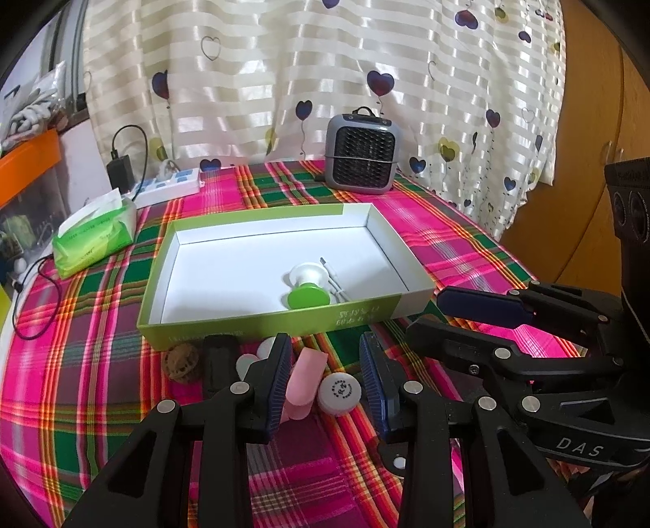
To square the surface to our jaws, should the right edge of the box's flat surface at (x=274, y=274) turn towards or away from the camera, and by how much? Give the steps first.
Normal (right, down, forward): (0.09, -0.75, -0.66)
Line between the fingertips: (1.00, 0.01, 0.01)
Result: Turn it 4 degrees towards the camera

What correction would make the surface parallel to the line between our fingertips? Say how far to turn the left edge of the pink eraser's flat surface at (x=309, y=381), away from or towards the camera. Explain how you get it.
Normal (right, down, forward): (0.12, -0.83, -0.55)
Line between the fingertips: (1.00, 0.01, 0.01)
Result: Turn it 6 degrees away from the camera

